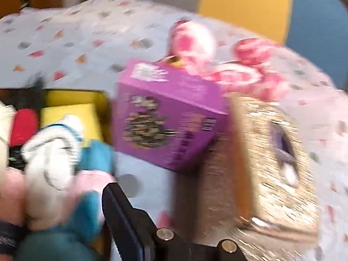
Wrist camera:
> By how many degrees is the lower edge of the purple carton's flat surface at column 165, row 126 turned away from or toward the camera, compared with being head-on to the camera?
39° away.
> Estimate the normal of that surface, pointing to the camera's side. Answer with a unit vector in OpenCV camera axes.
[-0.10, 0.63, -0.77]
